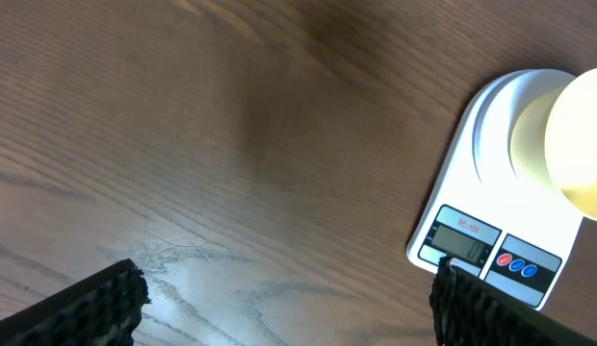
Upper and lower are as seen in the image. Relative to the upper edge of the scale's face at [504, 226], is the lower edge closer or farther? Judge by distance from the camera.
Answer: farther
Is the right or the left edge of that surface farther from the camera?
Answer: the right edge
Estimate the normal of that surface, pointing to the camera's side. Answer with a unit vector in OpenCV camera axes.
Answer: x=0.13, y=0.09, z=-0.99
